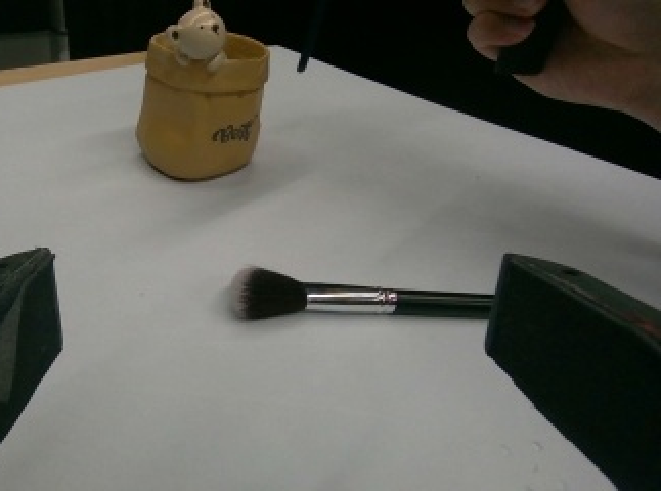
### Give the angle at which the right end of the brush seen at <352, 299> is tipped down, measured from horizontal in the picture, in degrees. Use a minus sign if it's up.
3

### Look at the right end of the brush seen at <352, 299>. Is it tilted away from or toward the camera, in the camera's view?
away

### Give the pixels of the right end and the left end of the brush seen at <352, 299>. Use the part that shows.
<492, 307> and <231, 292>

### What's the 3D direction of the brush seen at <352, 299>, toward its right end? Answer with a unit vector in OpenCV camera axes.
x=0.91, y=0.08, z=0.40

